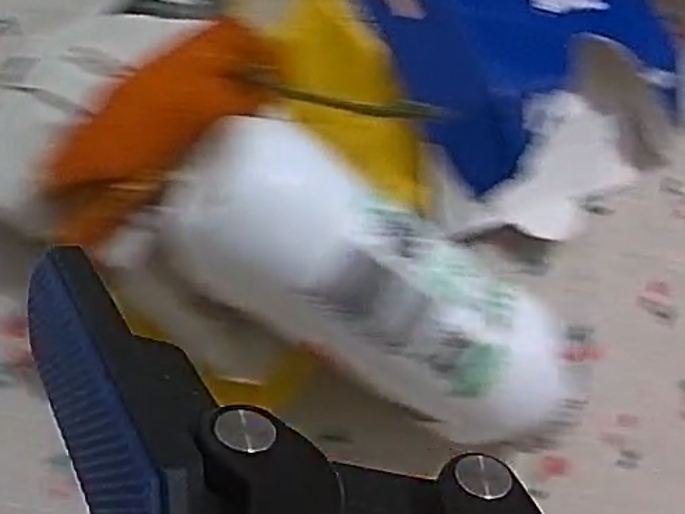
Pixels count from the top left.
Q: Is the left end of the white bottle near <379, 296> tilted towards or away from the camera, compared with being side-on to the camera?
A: towards the camera
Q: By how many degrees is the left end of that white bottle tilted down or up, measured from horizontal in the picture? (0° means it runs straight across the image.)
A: 33° up
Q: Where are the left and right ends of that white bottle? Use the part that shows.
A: <181, 169> and <568, 424>
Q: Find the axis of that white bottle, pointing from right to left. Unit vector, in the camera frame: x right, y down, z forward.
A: (-0.77, -0.48, -0.42)
